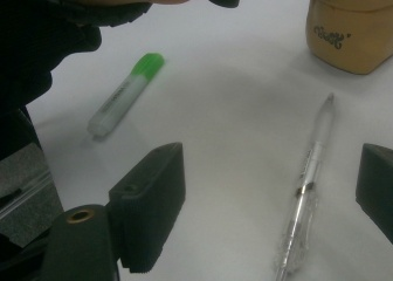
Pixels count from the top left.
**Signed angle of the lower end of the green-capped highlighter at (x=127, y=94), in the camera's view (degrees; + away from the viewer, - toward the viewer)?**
-29

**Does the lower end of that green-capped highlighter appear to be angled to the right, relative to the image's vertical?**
no

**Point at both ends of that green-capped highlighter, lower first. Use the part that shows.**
(x=94, y=137) and (x=158, y=52)

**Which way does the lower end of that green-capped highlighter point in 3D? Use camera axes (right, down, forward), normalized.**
[-0.39, 0.80, -0.45]

